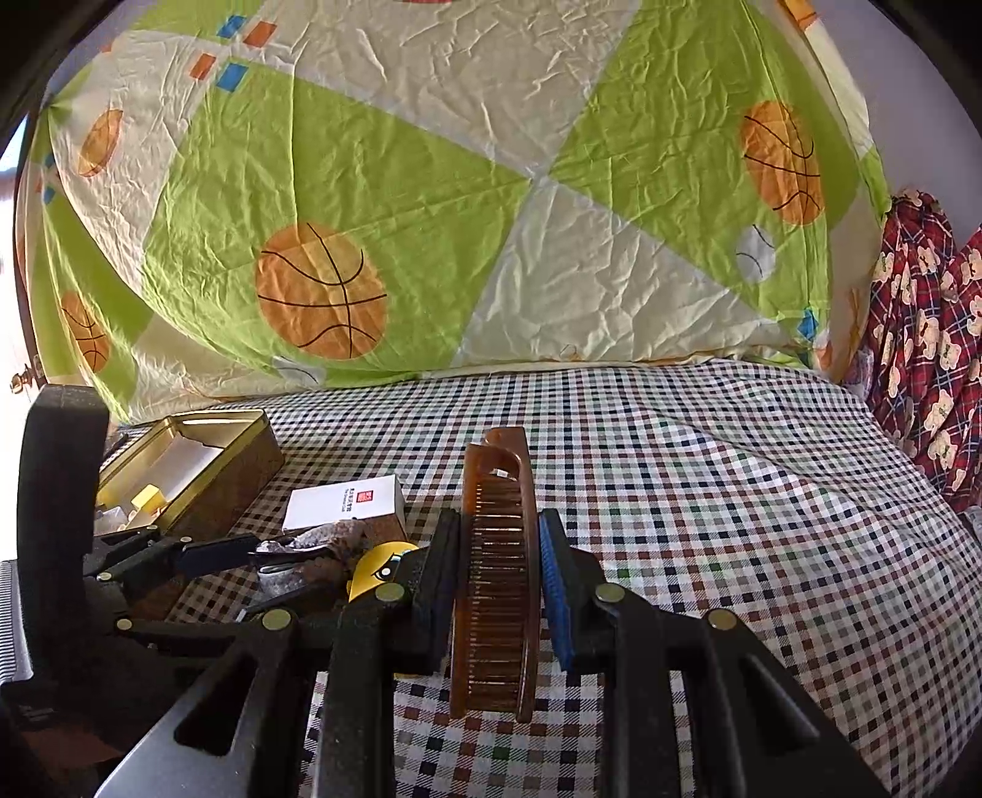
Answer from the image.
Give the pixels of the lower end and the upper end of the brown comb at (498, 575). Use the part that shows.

(493, 721) and (502, 426)

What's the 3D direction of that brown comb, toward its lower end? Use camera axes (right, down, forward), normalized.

[-0.04, 0.76, -0.64]

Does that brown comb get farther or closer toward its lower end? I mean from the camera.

closer

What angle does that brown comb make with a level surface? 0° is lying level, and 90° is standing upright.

22°

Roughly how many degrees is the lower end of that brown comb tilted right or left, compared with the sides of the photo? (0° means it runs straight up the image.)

left by 2°

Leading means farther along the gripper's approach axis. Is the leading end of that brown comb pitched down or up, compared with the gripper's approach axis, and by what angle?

up by 39°

